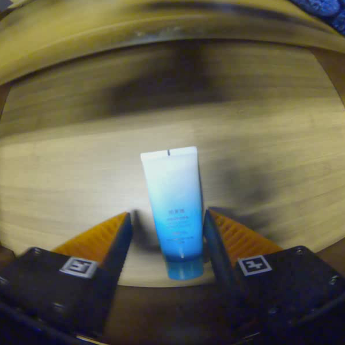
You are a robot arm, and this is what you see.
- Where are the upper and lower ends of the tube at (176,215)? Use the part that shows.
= (166,149) and (186,279)
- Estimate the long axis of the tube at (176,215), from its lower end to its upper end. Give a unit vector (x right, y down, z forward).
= [-0.13, -0.99, -0.10]
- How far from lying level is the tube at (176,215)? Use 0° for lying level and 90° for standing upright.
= 11°
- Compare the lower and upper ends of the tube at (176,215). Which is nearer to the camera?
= the upper end
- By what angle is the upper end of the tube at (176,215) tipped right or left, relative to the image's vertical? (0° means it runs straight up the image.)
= left by 9°
